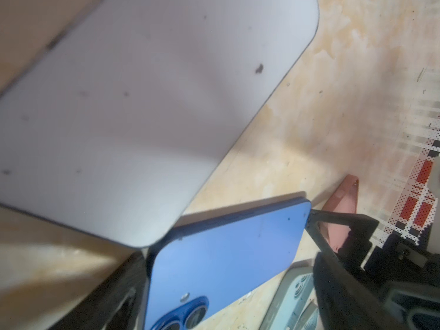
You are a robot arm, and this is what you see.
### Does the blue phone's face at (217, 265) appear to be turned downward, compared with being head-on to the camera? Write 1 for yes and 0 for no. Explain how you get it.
Normal (right, down, forward): x=0.58, y=0.35, z=-0.74
Result: 1

